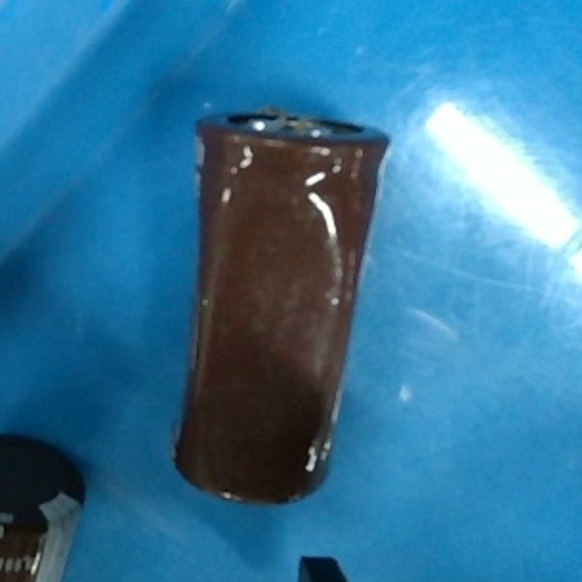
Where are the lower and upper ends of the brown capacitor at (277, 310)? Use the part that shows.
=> (253, 503) and (300, 114)
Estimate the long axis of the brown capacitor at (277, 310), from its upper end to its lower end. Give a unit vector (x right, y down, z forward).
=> [-0.11, 0.94, 0.33]
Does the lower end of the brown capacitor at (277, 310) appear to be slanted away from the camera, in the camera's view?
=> yes
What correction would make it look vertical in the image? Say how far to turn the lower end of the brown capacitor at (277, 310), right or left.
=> turn it right by 7°
